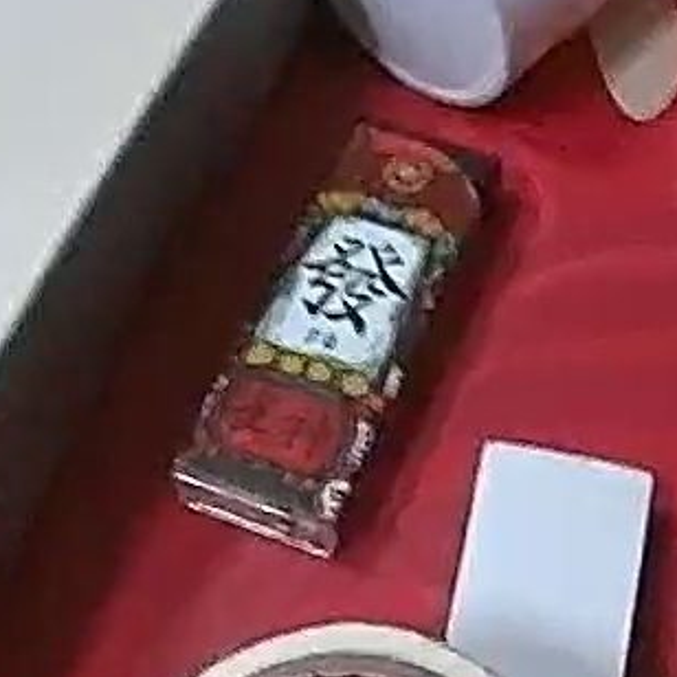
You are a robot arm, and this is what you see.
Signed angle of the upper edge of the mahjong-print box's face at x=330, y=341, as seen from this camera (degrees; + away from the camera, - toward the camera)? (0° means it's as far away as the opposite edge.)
30
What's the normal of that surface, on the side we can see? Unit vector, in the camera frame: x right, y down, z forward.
(-0.05, -0.50, -0.86)
